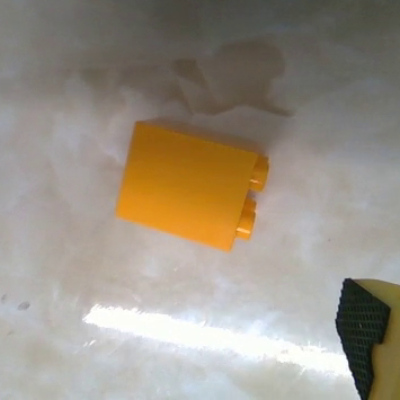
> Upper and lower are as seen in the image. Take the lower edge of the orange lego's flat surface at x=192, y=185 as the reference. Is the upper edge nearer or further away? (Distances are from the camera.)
Nearer
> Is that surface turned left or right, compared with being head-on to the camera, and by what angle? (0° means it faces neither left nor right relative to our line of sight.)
Left by 10 deg
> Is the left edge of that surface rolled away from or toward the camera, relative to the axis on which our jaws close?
Away from the camera
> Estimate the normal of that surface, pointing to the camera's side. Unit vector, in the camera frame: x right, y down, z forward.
[-0.15, 0.23, -0.96]
